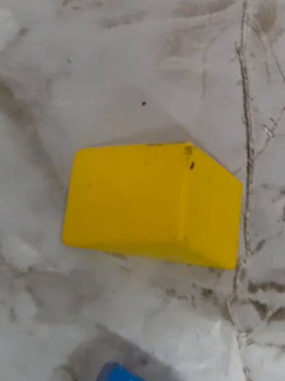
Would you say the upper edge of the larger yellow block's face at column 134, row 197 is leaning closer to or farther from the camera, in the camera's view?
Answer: farther from the camera
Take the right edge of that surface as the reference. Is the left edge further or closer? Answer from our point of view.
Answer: further
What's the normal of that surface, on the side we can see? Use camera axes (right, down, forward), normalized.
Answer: x=-0.51, y=-0.27, z=-0.82
